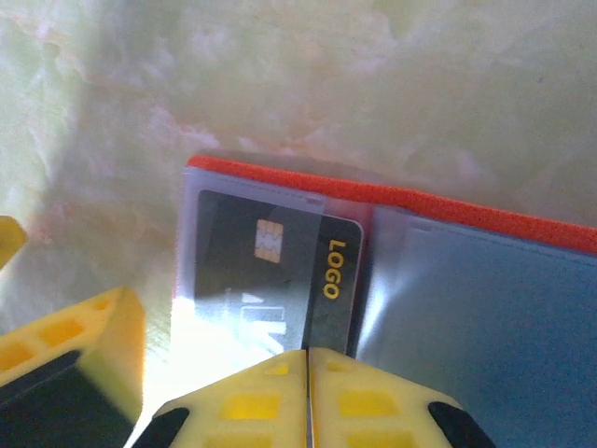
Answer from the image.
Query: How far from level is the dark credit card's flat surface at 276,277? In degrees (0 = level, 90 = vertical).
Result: 2°
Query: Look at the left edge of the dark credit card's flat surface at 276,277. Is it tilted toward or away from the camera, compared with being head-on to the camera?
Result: away from the camera
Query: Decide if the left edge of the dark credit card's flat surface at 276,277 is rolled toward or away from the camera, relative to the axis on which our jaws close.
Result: away from the camera
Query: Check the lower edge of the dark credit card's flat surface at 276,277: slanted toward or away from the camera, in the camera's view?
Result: away from the camera
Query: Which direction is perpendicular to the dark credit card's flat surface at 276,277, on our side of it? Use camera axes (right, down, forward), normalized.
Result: [-0.54, 0.12, -0.83]
